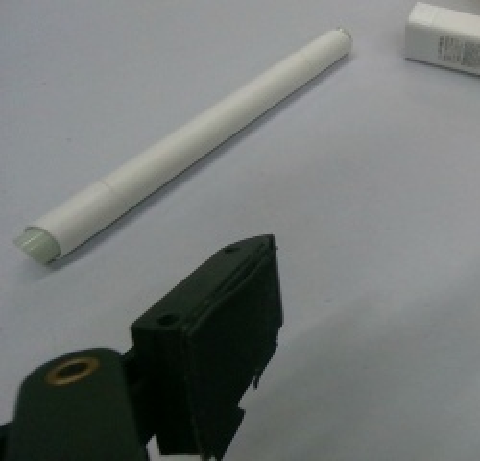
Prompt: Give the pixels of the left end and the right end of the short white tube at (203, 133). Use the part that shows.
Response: (29, 253) and (348, 33)

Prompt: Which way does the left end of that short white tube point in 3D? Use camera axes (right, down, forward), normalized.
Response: (-0.71, 0.67, -0.23)

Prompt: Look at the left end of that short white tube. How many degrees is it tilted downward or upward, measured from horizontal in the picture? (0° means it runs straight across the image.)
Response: downward by 35°

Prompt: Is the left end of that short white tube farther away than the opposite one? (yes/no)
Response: no

